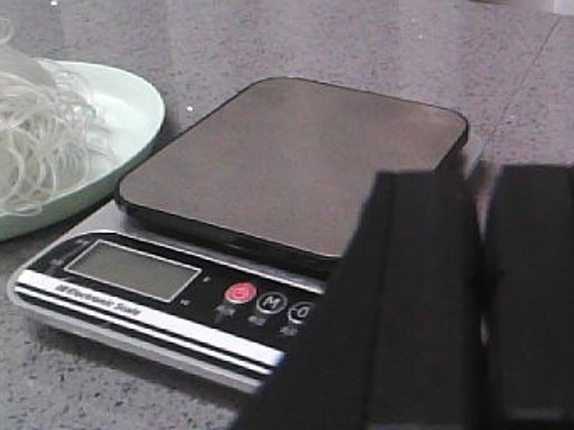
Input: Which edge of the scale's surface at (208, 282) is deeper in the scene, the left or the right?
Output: Left.
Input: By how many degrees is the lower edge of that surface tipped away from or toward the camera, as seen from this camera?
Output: Toward by 47 degrees.
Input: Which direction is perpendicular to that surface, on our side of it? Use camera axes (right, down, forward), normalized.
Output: x=-0.11, y=-0.77, z=-0.63
